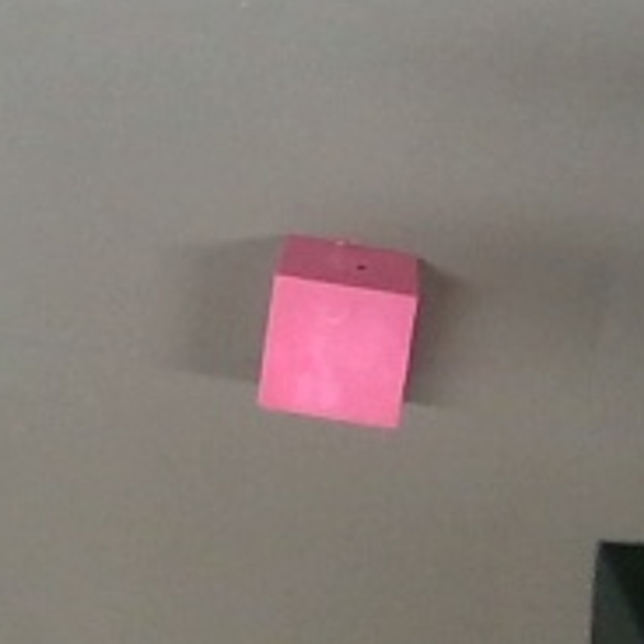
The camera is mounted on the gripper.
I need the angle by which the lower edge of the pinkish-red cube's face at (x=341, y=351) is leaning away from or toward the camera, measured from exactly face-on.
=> Away from the camera by 19 deg
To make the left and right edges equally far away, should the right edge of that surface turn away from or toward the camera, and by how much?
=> Turn it away from the camera by 2 deg
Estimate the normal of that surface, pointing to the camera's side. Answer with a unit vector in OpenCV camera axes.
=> [-0.05, 0.31, -0.95]
